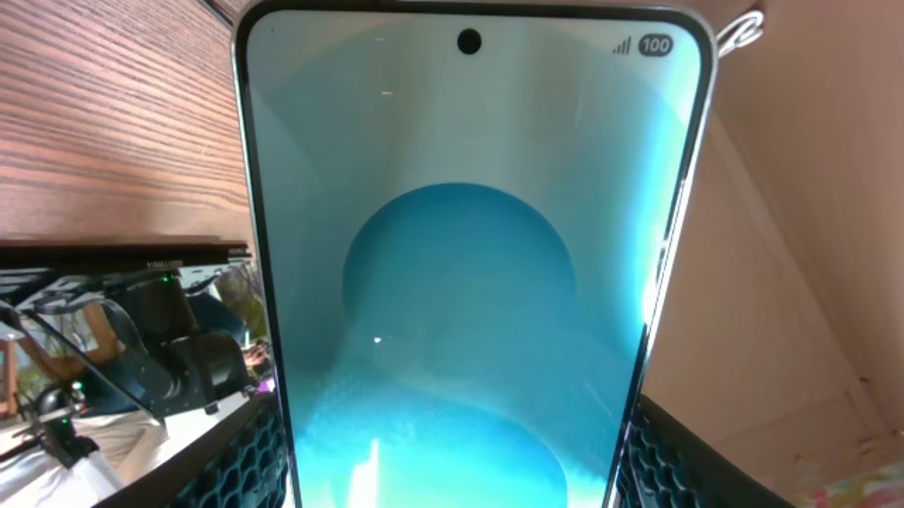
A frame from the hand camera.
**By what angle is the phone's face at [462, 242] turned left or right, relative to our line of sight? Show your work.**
Normal (right, down, forward): [-0.02, 0.34, -0.94]
Result: 0°

